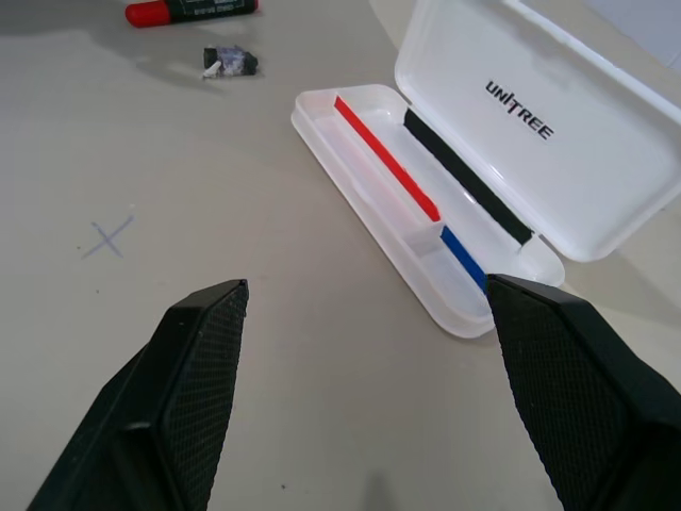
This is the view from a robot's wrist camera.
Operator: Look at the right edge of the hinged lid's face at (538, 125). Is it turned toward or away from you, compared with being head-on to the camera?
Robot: toward
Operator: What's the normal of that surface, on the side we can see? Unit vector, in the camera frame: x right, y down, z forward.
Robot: (-0.84, 0.29, -0.46)
